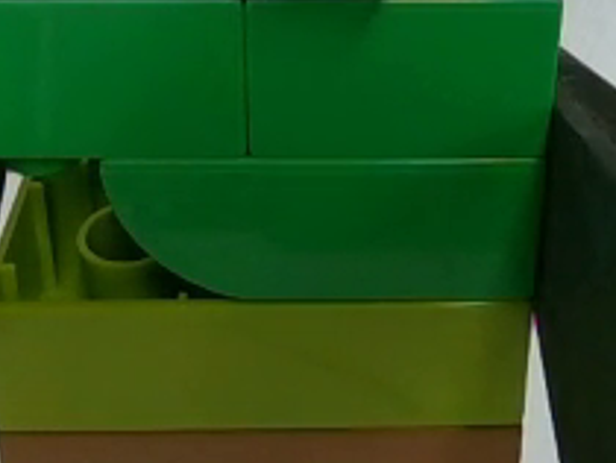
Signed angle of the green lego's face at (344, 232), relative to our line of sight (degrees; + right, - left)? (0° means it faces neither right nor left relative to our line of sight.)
2
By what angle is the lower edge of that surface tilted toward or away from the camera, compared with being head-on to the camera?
37° away from the camera
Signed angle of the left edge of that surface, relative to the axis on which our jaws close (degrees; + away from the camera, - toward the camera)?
0
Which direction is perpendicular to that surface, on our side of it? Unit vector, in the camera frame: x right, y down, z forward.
(0.00, 0.60, -0.80)
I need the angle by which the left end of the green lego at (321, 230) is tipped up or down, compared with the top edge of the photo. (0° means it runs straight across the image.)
2° up
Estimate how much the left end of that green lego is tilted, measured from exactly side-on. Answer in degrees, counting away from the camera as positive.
-2
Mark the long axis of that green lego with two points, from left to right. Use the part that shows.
(99, 222) and (544, 238)
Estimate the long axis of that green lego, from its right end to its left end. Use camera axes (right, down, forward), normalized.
(-1.00, -0.04, -0.03)
